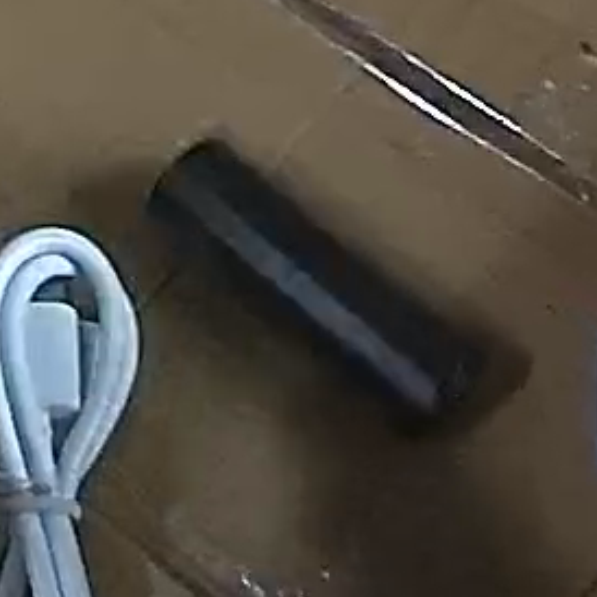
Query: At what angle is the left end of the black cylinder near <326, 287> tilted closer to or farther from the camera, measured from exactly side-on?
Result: Farther from the camera by 10°
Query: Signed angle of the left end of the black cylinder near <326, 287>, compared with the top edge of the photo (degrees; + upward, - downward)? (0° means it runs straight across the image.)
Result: 38
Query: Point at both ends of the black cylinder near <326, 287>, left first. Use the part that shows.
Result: <170, 161> and <483, 410>
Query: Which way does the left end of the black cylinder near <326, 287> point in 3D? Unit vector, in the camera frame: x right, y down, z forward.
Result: [-0.76, -0.62, 0.18]
